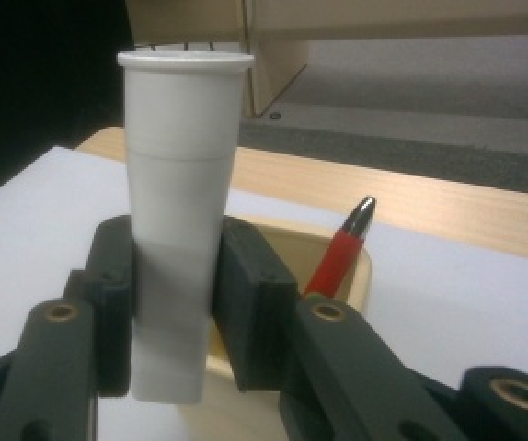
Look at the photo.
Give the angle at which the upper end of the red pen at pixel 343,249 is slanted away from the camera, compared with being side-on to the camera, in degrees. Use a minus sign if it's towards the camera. 1
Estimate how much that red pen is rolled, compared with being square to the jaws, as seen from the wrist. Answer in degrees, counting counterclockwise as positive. -24
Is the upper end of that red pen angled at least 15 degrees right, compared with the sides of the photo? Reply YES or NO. YES
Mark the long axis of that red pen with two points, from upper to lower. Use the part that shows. 371,196 and 316,301
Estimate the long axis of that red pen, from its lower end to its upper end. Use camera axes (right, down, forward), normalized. (0.42, -0.91, 0.01)
